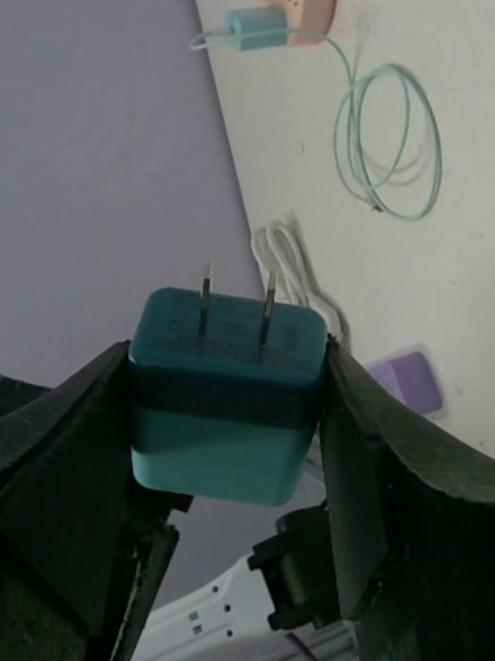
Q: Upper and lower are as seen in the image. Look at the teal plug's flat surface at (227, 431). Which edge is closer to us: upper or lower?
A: The upper edge.
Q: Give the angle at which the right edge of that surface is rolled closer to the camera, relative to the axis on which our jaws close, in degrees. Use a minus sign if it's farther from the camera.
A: 3
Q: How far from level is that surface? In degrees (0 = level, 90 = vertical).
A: 64 deg.
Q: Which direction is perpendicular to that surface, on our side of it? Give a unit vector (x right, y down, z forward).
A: [-0.07, 0.67, -0.74]
